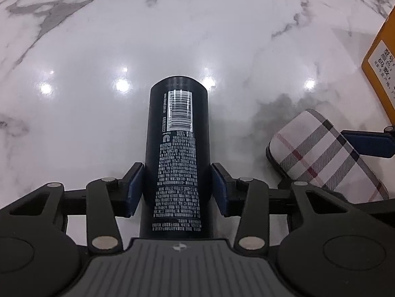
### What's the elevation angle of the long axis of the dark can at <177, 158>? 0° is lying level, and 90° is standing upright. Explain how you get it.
Ends: upper <178, 76>; lower <176, 239>
Axis, lower to upper (right, down, forward): (-0.03, -0.90, 0.44)
Up: (0.08, -0.43, -0.90)
Result: 1°.

